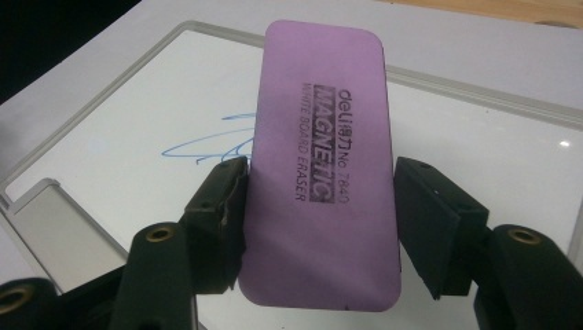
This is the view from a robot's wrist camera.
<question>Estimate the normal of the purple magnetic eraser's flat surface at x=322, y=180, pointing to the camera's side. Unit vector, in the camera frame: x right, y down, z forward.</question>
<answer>[0.03, -0.32, -0.95]</answer>
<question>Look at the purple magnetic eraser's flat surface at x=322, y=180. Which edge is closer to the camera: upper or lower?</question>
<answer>lower</answer>
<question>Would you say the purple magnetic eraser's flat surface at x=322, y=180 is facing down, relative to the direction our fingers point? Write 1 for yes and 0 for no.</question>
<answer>0</answer>
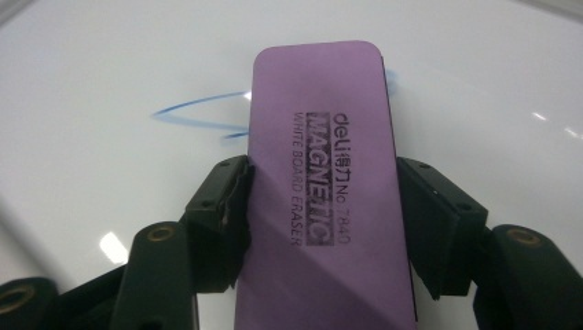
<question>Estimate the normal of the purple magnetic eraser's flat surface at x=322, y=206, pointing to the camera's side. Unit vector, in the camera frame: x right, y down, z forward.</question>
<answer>[-0.09, -0.29, -0.95]</answer>
